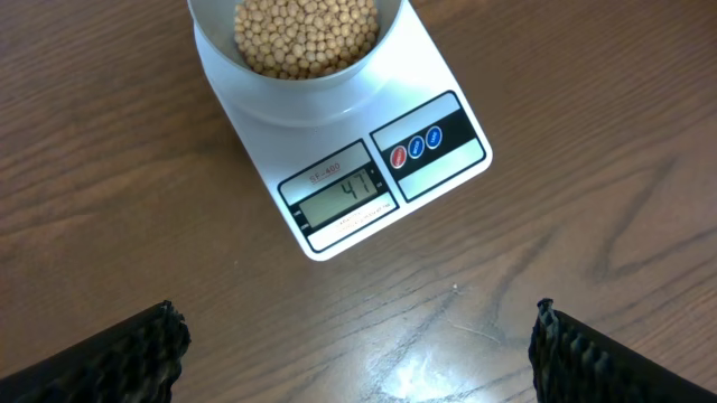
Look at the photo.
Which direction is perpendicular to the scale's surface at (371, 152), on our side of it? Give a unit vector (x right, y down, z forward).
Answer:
[0.07, 0.01, -1.00]
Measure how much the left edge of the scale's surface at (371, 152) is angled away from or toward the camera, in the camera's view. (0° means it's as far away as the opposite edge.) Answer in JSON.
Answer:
{"direction": "toward", "degrees": 6}
